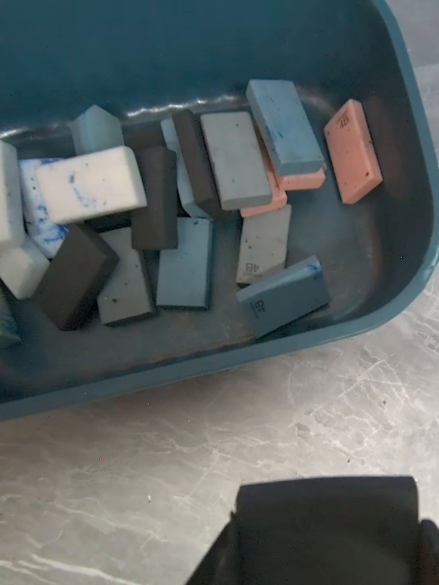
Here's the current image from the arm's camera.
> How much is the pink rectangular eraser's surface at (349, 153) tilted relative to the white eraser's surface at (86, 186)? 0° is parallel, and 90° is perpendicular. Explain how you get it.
Normal (right, down, forward): [-0.88, 0.05, -0.47]
Other normal: [-0.28, 0.11, -0.95]
Result: 46°.
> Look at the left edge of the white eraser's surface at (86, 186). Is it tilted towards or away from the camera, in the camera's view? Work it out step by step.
Normal (right, down, forward): [-0.28, 0.11, -0.95]
Result: Away.
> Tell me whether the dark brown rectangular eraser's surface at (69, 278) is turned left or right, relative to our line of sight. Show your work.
Normal (right, down, forward): [-0.48, 0.03, -0.88]
Result: Left.
